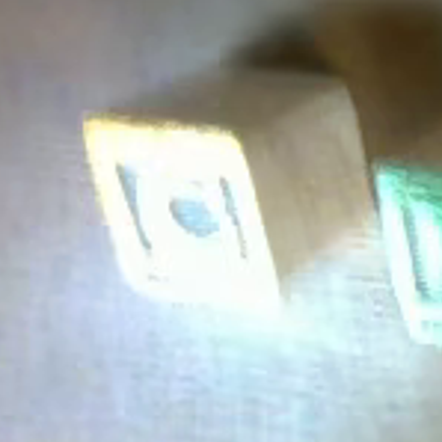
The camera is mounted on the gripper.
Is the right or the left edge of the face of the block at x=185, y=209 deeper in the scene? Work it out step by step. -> Normal (right, down, forward): [-0.61, 0.44, -0.66]
Result: the left edge
